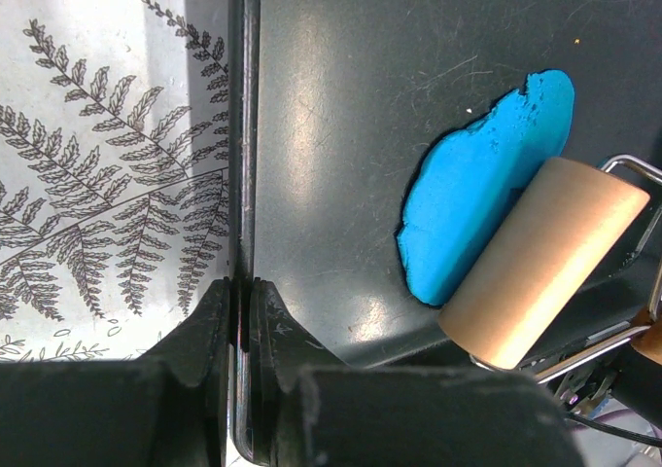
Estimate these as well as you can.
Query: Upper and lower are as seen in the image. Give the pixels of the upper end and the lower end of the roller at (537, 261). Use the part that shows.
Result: (618, 152) and (467, 354)
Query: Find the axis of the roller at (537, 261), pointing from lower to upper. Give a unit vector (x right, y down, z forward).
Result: (0.47, -0.86, -0.22)
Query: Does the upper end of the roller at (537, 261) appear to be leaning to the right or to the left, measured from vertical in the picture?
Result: to the right
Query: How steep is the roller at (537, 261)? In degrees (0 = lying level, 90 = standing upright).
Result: 2 deg
